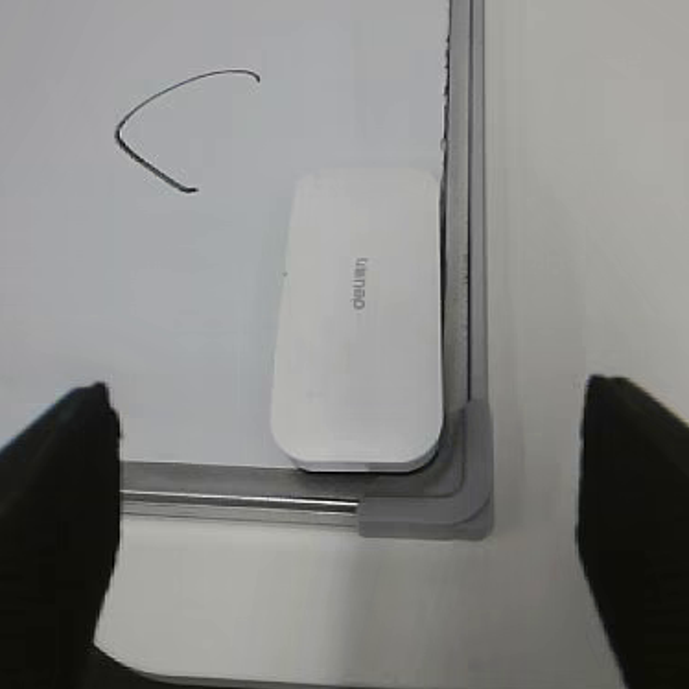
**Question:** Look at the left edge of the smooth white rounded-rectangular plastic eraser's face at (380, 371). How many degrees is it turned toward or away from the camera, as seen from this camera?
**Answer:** away from the camera by 4 degrees

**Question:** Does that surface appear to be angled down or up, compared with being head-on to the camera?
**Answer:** up

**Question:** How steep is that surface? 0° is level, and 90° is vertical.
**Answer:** 3 degrees

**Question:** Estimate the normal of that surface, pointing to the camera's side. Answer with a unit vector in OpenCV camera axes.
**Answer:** [-0.10, -0.52, -0.85]

